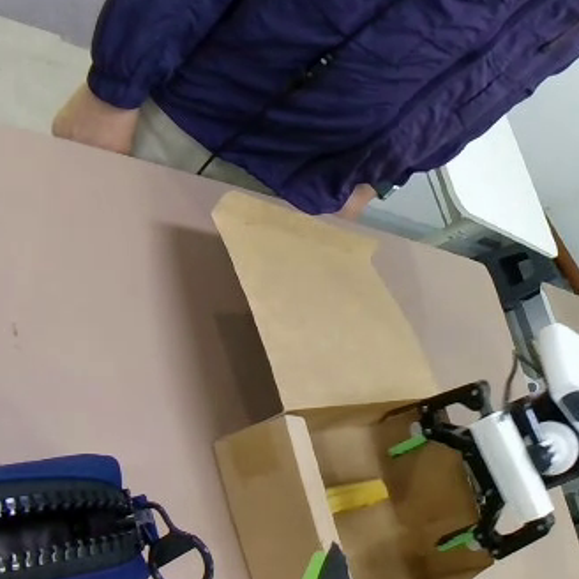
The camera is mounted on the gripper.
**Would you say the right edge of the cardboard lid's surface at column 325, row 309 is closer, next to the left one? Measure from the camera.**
nope

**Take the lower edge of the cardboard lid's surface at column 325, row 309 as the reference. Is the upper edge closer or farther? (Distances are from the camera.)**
farther

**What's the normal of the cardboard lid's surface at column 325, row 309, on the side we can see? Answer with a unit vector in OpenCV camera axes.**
[0.67, -0.53, -0.52]

